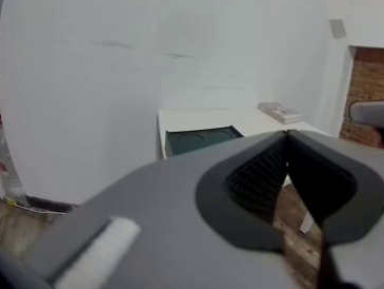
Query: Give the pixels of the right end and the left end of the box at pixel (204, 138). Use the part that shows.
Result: (241, 129) and (165, 144)
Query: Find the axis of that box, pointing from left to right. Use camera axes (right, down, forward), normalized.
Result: [0.91, -0.18, 0.37]
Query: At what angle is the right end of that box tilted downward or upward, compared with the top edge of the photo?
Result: 11 degrees upward
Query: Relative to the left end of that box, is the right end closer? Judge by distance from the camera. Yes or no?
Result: No
